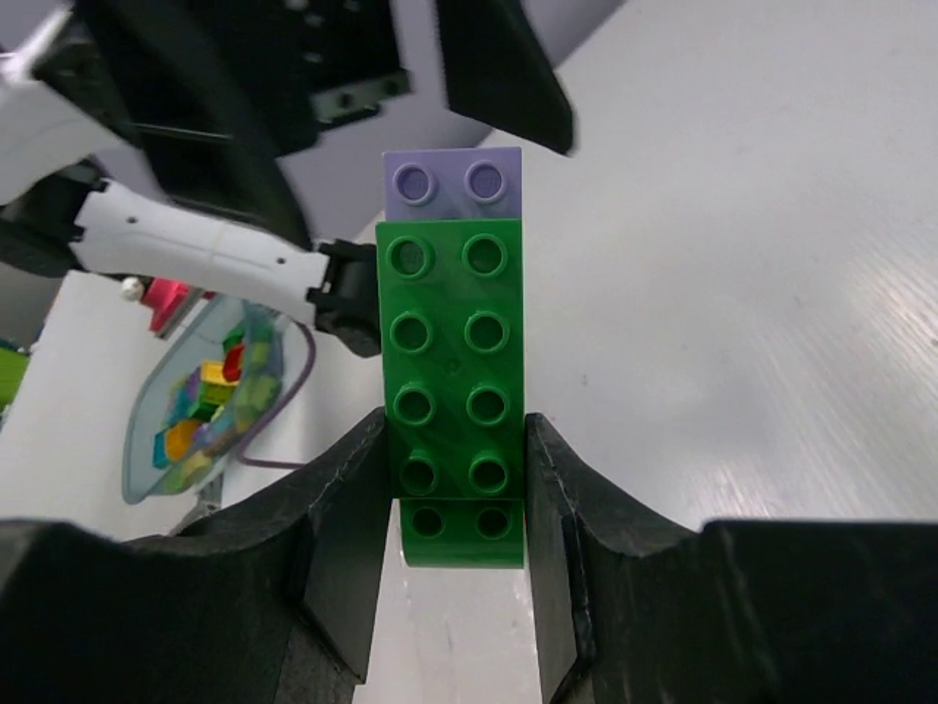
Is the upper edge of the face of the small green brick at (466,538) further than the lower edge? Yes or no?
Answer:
no
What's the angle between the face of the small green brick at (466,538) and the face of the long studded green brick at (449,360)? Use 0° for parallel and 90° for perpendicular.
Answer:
3 degrees
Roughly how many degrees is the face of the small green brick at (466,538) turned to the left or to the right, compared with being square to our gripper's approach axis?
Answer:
left by 1 degree
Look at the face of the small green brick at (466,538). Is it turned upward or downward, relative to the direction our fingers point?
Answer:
up
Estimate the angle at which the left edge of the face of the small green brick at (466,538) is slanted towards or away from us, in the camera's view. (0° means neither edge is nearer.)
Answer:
away by 3 degrees
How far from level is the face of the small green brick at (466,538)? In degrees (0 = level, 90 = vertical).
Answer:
58 degrees
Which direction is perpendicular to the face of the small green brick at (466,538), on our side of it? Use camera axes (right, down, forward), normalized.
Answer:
[-0.04, 0.23, -0.97]
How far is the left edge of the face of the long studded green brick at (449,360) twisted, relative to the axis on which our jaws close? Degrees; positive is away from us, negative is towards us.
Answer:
-2
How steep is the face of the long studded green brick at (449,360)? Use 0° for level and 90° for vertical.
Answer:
59 degrees
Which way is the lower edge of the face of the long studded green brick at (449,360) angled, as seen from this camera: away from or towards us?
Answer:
away
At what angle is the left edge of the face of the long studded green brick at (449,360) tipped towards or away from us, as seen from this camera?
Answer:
away by 2 degrees
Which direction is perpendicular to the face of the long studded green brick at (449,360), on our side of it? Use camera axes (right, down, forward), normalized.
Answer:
[0.01, 0.20, -0.98]
